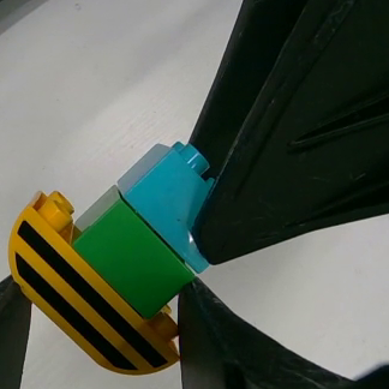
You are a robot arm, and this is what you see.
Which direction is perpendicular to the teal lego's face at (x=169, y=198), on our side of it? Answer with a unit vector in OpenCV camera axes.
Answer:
[0.30, 0.02, -0.95]
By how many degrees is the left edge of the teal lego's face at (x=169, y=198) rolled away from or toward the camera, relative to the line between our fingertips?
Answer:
Toward the camera by 9 deg
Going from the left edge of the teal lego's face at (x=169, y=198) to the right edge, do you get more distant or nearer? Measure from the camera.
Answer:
More distant
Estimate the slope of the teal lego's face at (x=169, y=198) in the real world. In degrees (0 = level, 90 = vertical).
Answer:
17 deg
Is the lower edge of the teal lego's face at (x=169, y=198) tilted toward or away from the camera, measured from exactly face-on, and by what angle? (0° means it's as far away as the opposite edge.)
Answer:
Away from the camera by 2 deg
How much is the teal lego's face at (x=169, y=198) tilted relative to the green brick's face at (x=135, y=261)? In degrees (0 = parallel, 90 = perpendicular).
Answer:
12 deg
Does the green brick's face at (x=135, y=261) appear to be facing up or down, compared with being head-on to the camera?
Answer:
Down
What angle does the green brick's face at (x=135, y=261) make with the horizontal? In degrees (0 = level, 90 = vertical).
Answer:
29 deg
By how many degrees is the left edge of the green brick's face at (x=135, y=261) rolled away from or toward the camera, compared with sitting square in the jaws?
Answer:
Toward the camera by 1 deg
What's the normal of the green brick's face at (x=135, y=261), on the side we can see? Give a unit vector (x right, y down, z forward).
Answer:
[0.16, 0.17, -0.97]
